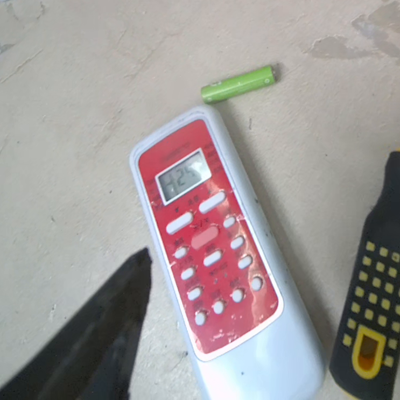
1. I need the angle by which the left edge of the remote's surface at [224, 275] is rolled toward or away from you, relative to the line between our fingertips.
12° away
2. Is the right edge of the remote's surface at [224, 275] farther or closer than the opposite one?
closer
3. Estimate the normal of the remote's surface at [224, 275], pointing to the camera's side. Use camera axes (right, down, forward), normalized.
[-0.40, -0.03, -0.92]
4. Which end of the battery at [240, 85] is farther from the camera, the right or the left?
left
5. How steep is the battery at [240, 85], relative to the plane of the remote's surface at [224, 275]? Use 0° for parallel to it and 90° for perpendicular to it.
0°
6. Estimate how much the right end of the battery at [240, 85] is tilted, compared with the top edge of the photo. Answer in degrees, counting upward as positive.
18
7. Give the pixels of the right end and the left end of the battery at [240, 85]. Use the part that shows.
[278, 72] and [201, 97]
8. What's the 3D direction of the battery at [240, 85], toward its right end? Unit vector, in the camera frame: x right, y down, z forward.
[0.90, -0.21, -0.39]
